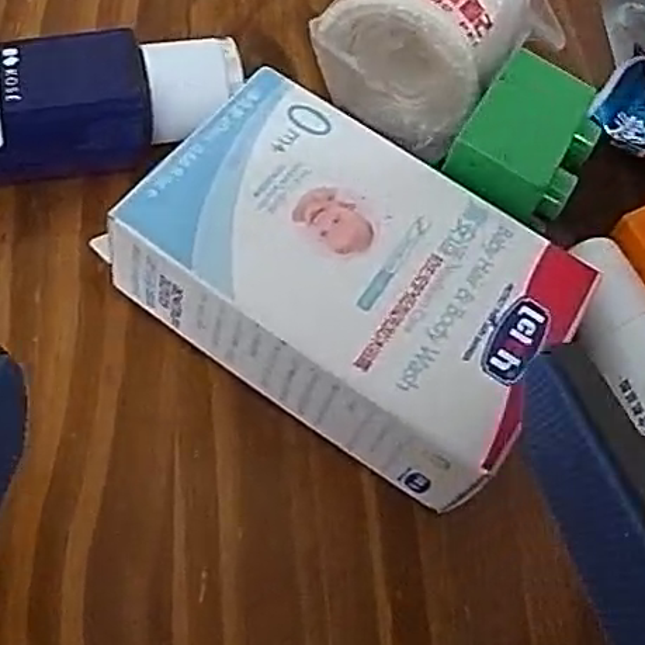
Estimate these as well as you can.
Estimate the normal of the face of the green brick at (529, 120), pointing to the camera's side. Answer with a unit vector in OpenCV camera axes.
(0.14, -0.42, -0.90)
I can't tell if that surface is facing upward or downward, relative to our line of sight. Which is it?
up
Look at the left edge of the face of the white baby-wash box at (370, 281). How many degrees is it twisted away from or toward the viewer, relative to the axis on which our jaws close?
toward by 5 deg
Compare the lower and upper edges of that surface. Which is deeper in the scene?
upper
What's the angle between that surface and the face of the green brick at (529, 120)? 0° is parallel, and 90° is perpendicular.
1 deg
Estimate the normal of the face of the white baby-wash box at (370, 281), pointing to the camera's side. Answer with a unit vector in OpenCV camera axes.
(0.16, -0.42, -0.89)
